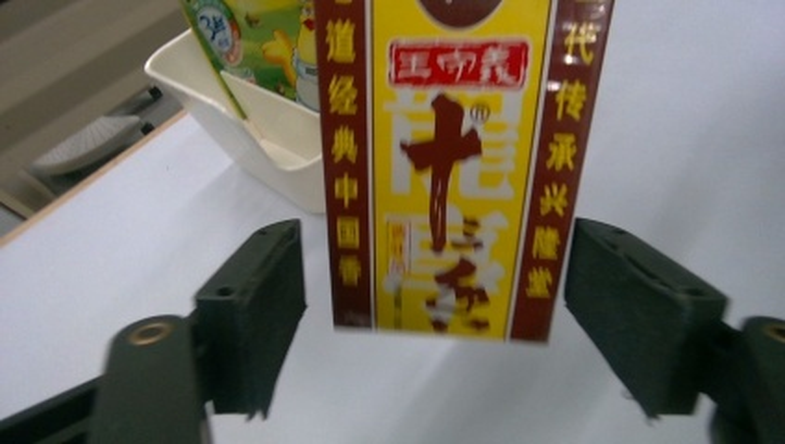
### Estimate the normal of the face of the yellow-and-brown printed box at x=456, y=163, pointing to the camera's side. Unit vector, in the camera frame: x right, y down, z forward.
(-0.10, 0.26, -0.96)

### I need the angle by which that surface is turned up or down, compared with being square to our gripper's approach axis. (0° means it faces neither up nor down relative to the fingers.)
Up by 2 degrees.

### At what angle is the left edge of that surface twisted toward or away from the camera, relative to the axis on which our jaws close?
Away by 6 degrees.

